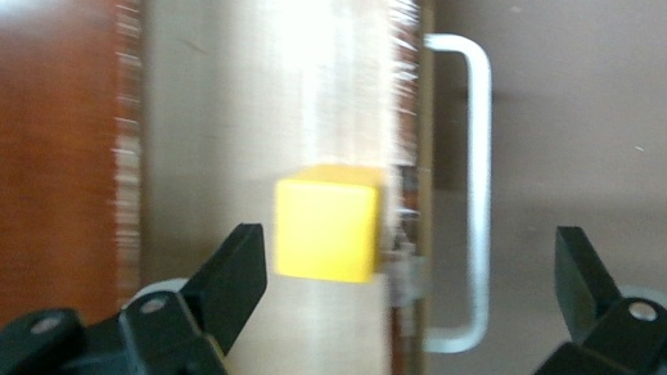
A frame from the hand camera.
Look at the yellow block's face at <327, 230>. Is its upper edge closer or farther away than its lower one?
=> Closer.
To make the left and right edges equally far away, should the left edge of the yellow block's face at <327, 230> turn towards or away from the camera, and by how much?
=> Turn it towards the camera by 23°.
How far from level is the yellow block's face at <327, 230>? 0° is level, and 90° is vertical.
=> 2°.
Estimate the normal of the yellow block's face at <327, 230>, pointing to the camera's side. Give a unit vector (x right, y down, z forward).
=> [-0.36, 0.23, -0.90]
